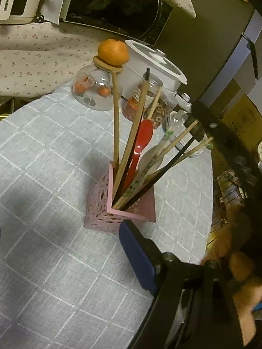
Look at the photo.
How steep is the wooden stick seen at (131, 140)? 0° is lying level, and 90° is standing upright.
66 degrees

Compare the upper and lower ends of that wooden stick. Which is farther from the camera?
the lower end

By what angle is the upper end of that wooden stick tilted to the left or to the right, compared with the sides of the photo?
16 degrees to the right

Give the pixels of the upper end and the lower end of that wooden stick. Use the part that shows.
(145, 79) and (112, 199)

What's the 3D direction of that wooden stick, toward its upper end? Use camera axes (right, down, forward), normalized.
[0.30, -0.77, -0.56]

